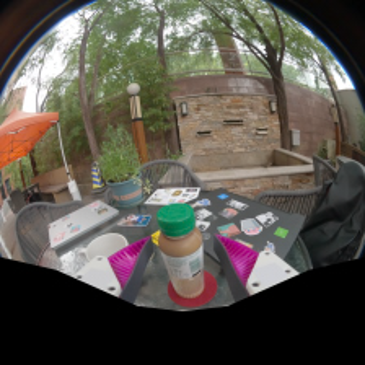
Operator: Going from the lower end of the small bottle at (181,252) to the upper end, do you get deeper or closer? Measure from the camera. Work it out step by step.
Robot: Ends: upper (173,204); lower (191,297)
Axis, lower to upper (right, down, forward): x=-0.13, y=-0.96, z=-0.25
Result: Closer
